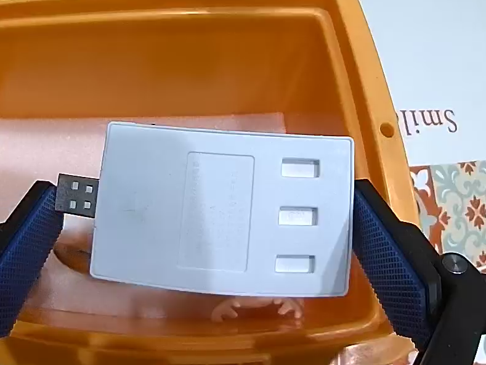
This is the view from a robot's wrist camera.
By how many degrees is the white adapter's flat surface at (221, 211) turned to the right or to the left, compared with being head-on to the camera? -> To the right by 1°.
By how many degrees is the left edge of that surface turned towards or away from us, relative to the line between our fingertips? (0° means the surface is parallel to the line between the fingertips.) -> Away from us by 2°.
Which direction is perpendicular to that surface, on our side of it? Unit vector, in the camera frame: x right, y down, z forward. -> (0.07, -0.09, -0.99)
